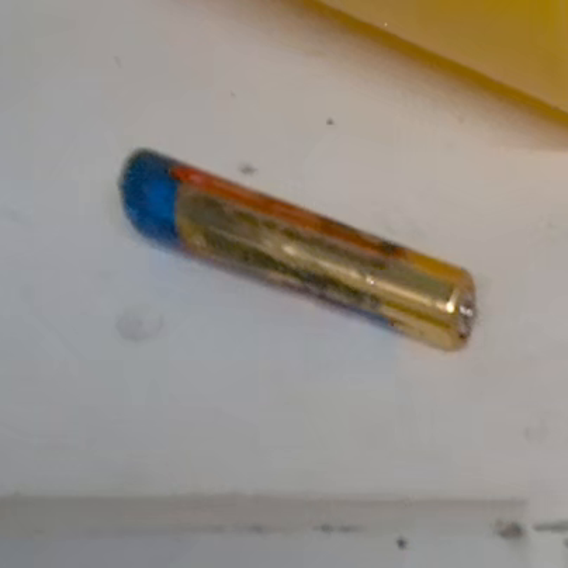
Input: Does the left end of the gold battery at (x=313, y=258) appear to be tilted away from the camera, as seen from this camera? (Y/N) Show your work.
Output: Ends: left (x=119, y=185); right (x=475, y=318)
Axis, right to left (right, down, forward): x=-0.90, y=-0.22, z=0.38
Result: Y
